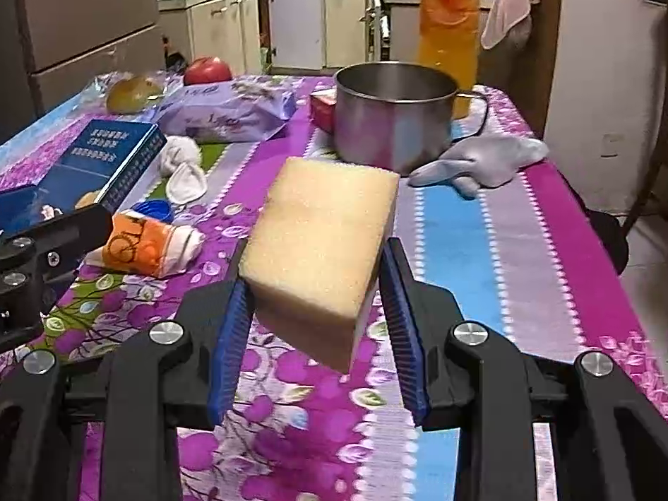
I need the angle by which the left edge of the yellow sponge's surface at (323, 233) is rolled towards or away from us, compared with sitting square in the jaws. Away by 5 degrees
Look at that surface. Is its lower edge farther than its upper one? Nope
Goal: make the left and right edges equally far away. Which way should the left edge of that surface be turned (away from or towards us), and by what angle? Turn it towards us by 5 degrees
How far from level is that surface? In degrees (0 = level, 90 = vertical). 24 degrees
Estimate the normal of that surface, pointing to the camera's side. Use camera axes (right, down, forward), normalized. (-0.06, -0.42, -0.91)
